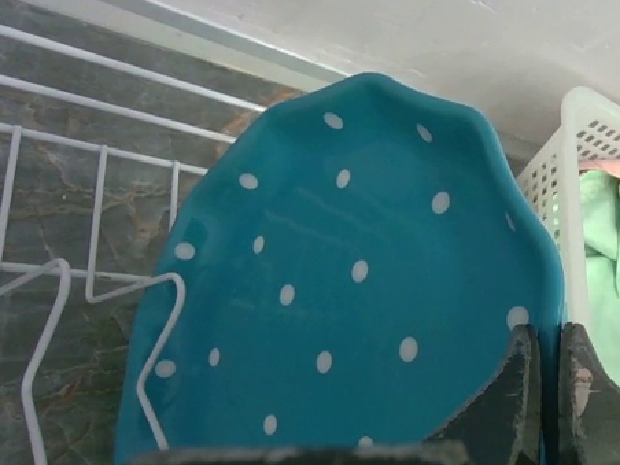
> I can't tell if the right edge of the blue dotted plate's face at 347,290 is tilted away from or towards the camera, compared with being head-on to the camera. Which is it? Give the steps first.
Normal (right, down, forward): x=-0.73, y=-0.20, z=-0.65
Result: Towards
